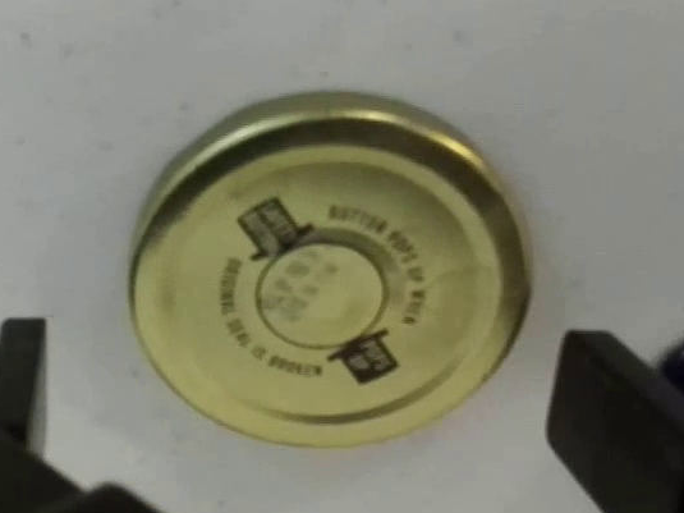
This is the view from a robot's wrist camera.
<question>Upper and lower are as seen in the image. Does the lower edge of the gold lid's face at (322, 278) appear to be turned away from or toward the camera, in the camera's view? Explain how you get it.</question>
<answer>Normal (right, down, forward): x=0.08, y=0.46, z=-0.88
Result: Away from the camera.</answer>
